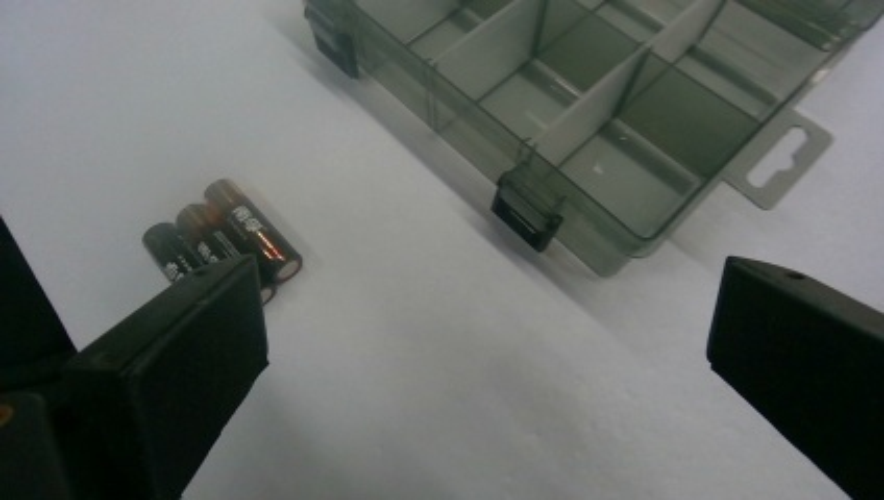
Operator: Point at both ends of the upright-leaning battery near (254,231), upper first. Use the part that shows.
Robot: (213,184) and (293,275)
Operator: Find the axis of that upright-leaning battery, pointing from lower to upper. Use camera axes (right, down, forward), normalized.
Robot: x=-0.69, y=-0.69, z=0.23
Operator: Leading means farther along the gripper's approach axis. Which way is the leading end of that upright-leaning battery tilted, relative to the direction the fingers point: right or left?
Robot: Left.
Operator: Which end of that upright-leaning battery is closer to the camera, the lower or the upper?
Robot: Lower.
